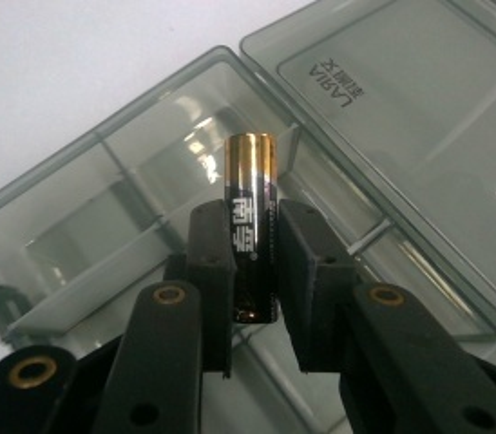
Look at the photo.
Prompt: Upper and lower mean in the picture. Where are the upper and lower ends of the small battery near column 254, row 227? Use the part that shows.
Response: column 252, row 133 and column 256, row 322

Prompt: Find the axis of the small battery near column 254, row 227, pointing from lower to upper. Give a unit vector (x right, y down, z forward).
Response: x=-0.01, y=-0.99, z=0.15

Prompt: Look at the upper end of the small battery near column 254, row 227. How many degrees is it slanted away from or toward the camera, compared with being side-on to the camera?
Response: away by 7°

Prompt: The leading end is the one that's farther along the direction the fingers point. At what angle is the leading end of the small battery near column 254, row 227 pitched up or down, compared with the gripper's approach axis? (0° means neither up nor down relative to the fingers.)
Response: up by 63°

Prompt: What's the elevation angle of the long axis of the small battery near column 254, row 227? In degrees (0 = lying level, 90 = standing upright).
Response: 9°

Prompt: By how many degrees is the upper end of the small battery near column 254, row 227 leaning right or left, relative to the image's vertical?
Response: left by 1°

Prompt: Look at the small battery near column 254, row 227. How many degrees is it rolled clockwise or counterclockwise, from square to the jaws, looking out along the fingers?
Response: 0°

